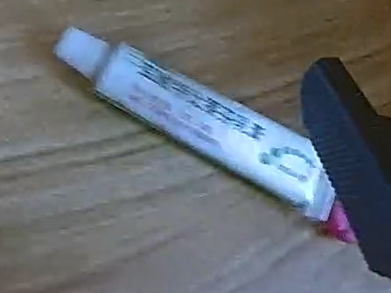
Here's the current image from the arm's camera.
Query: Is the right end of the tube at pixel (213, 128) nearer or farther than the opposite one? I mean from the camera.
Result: farther
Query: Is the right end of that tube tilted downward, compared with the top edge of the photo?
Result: yes
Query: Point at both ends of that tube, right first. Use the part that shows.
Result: (367, 213) and (62, 33)
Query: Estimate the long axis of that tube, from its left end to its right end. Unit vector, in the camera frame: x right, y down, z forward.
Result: (0.83, 0.51, 0.23)
